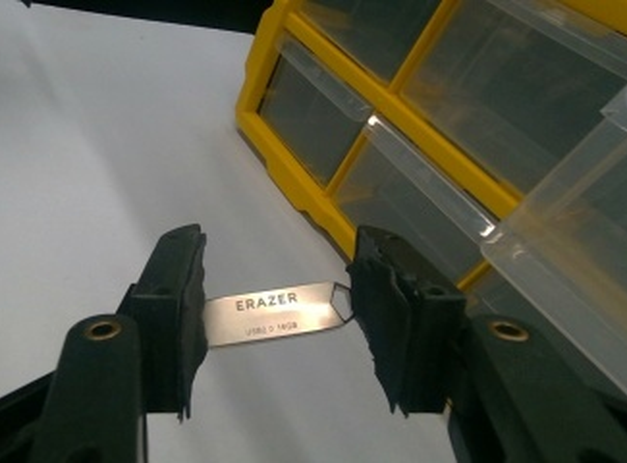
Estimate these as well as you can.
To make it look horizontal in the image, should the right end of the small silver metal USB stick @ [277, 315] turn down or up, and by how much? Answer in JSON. {"turn": "down", "degrees": 9}
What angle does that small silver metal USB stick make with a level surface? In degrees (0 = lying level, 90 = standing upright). 26°
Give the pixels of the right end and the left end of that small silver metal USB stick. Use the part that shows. [351, 303] and [205, 326]
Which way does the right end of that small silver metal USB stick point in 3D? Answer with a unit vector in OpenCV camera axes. (0.97, -0.16, 0.16)
